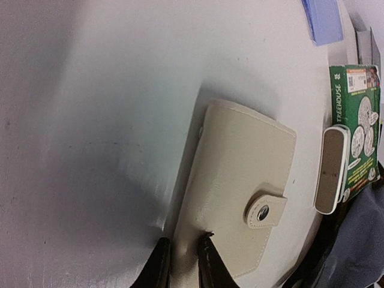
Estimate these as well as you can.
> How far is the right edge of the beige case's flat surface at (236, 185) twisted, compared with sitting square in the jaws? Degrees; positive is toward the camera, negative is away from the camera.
-30
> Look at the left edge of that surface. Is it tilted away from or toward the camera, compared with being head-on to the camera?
toward the camera
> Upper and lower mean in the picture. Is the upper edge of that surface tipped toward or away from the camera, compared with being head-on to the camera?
toward the camera
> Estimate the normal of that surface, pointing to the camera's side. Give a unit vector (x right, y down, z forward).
x=0.51, y=0.11, z=-0.85
